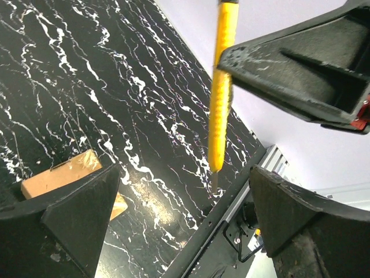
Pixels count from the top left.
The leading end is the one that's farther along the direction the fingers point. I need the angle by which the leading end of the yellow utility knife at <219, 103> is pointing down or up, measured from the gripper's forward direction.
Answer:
51° up.
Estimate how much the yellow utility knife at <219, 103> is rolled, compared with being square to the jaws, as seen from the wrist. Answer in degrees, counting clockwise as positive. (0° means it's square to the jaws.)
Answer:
2
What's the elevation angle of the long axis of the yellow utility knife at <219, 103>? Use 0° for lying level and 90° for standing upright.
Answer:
32°.
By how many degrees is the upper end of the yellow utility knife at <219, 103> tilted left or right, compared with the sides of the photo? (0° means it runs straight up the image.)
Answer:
4° right.
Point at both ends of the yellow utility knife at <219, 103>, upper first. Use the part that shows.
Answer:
<227, 0> and <213, 193>
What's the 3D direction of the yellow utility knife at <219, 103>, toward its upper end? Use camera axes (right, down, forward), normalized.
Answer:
[0.05, -0.98, -0.18]
